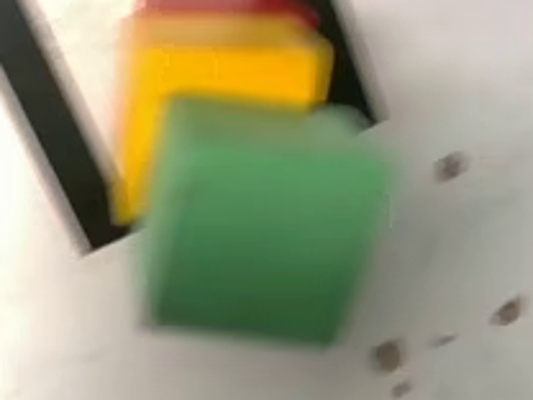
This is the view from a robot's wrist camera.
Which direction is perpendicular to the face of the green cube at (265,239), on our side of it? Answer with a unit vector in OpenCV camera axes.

x=0.15, y=0.37, z=-0.92

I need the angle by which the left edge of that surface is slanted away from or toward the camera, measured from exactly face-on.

9 degrees toward.

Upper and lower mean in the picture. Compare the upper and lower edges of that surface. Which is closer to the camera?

Upper.

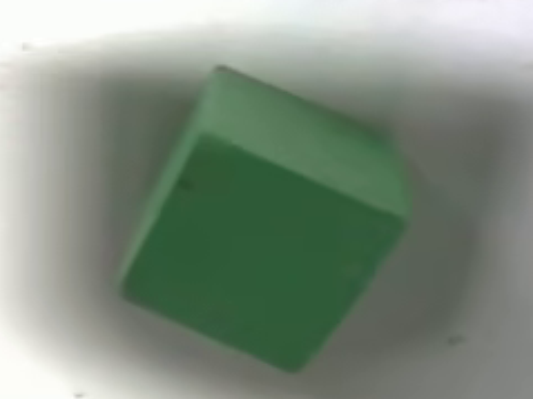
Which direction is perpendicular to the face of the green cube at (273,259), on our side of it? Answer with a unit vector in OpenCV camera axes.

x=-0.03, y=0.44, z=-0.90

